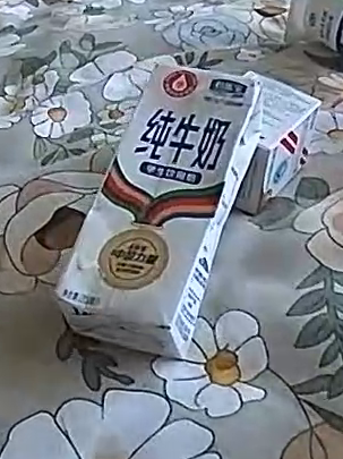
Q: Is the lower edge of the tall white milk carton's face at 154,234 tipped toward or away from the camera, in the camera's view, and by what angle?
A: 32 deg toward
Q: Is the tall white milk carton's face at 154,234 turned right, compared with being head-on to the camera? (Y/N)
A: N
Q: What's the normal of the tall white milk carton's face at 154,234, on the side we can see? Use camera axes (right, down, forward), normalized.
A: (-0.13, -0.53, -0.84)
